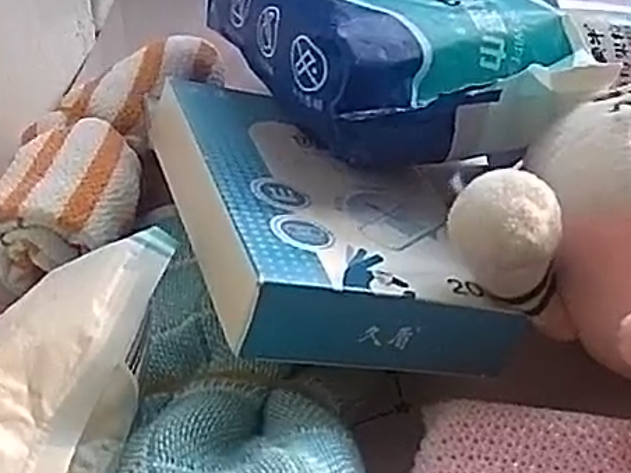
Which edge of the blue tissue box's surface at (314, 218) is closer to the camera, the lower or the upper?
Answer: lower
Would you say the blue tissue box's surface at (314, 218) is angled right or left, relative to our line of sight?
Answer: right
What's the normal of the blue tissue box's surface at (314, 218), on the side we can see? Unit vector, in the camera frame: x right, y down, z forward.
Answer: [0.26, -0.84, -0.47]
